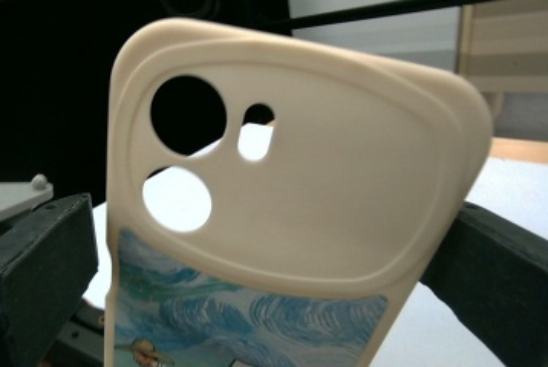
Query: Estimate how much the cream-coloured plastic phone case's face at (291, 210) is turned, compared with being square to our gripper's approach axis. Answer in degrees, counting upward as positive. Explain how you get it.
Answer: Normal (right, down, forward): (-0.02, 0.27, -0.96)
Fingers: (-0.15, -0.31, 0.94)
Result: 2
